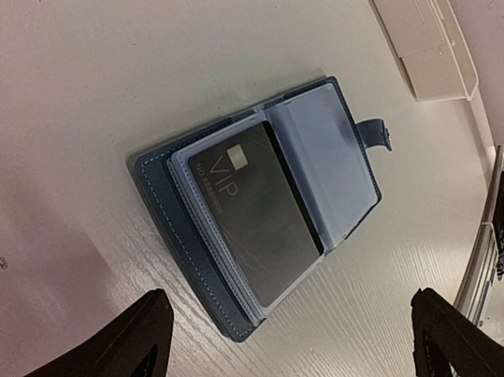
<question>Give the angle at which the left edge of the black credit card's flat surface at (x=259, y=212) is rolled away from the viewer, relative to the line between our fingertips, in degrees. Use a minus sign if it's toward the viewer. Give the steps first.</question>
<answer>Normal (right, down, forward): (0.62, -0.08, -0.78)
Line between the fingertips: (0.99, 0.01, -0.12)
Result: -46</answer>
